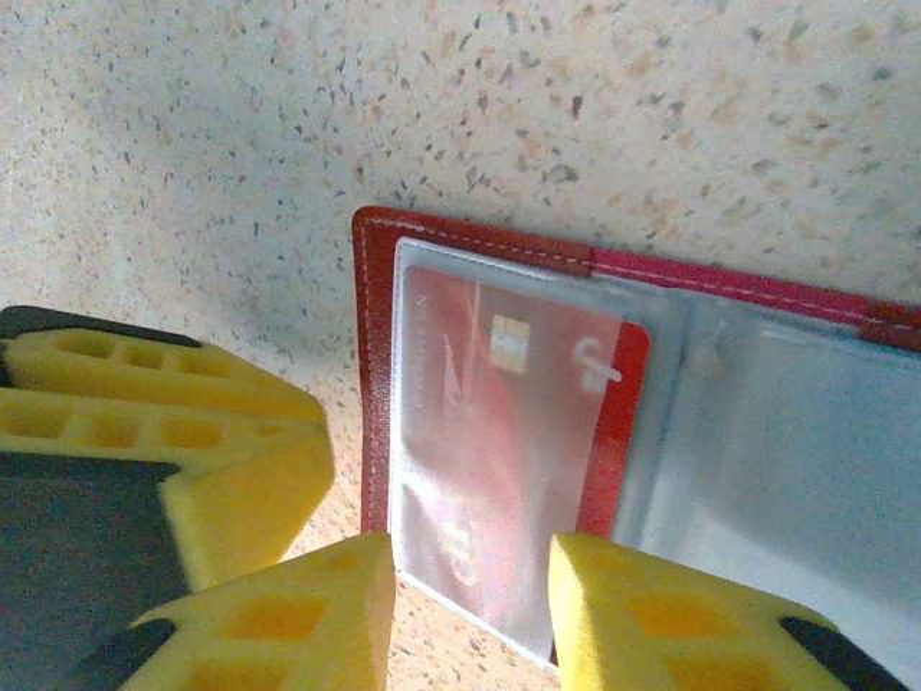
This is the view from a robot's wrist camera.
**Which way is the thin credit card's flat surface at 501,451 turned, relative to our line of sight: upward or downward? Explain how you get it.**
Normal (right, down, forward): (-0.61, 0.25, -0.75)
Result: Down.

